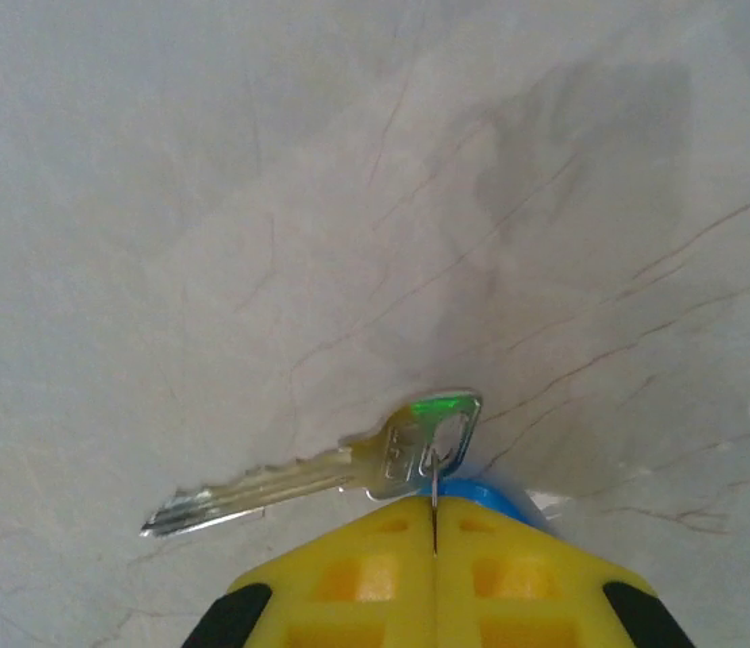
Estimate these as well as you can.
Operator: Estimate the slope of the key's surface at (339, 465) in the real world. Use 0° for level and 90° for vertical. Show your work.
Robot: Normal (right, down, forward): x=-0.34, y=0.30, z=-0.89
Up: x=-0.34, y=0.29, z=-0.89
Result: 0 degrees.
